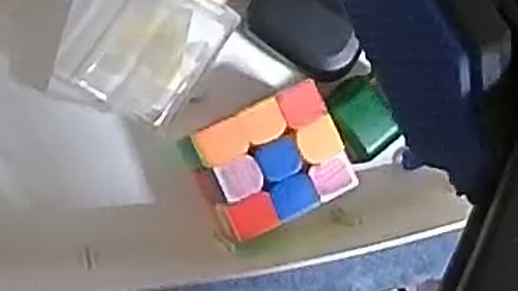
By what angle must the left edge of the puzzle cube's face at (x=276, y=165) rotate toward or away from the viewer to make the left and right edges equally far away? turn it 13 deg away from the viewer
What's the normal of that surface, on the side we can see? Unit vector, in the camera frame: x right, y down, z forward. (0.20, -0.01, -0.98)
